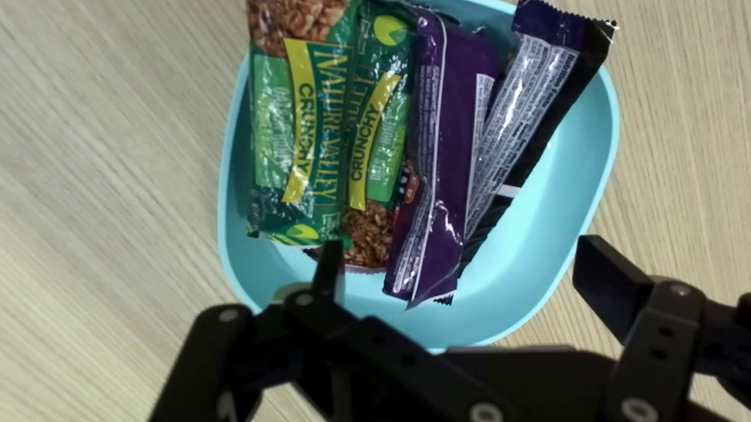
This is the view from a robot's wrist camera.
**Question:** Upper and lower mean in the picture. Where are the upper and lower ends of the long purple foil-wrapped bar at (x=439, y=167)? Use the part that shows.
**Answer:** (x=465, y=13) and (x=416, y=310)

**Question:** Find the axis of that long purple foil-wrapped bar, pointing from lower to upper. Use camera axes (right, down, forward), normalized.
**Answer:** (0.12, -0.95, -0.29)

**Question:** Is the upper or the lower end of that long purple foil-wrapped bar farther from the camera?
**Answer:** lower

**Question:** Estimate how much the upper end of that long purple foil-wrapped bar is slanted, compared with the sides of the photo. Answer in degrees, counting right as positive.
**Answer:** 10

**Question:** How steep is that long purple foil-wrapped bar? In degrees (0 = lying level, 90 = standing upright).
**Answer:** 6°

